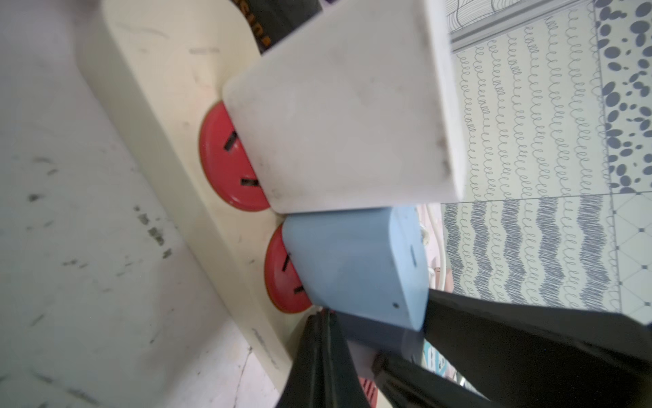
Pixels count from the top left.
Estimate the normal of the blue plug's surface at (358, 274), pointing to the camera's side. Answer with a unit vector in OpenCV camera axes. [-0.45, 0.48, -0.75]
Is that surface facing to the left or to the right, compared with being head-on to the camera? Left.
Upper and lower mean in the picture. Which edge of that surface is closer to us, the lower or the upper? Upper.
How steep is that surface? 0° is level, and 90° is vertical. 85 deg.
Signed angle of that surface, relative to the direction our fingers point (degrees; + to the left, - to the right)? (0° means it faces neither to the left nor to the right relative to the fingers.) 28
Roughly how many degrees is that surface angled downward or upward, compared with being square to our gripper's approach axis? 5 deg down.
